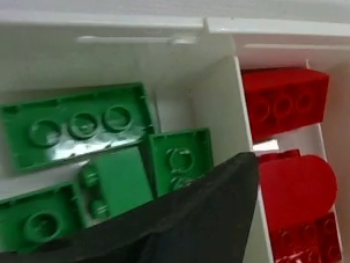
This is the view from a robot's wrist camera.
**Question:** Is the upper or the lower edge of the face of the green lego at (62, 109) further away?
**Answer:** upper

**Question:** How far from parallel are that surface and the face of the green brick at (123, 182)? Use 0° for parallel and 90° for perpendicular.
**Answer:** 1 degree

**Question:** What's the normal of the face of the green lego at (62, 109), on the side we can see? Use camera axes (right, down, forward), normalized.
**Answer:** [0.29, -0.17, -0.94]

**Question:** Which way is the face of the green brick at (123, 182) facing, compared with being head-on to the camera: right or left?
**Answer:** right

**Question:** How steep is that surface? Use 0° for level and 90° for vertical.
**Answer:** 2 degrees

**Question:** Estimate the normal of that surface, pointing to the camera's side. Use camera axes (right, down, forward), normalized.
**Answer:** [0.27, -0.15, -0.95]

